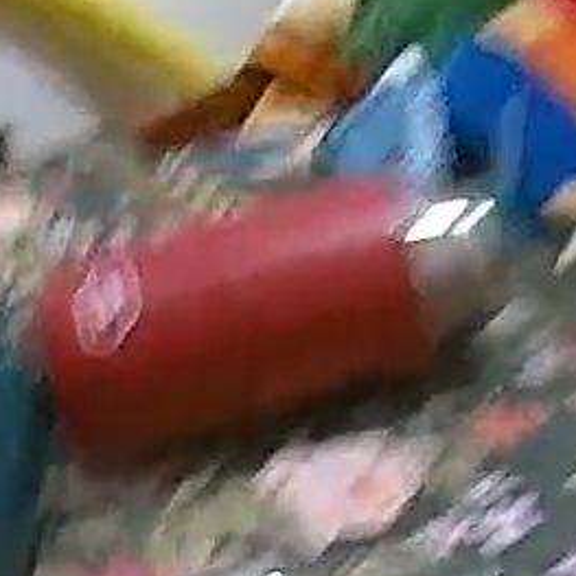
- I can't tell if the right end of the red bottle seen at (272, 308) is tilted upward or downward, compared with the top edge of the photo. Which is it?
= Upward
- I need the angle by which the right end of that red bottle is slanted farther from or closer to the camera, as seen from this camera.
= Farther from the camera by 4 degrees
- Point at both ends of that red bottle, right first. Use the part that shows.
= (504, 248) and (45, 382)
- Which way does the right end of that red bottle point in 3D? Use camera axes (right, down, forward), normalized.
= [0.96, -0.26, 0.08]
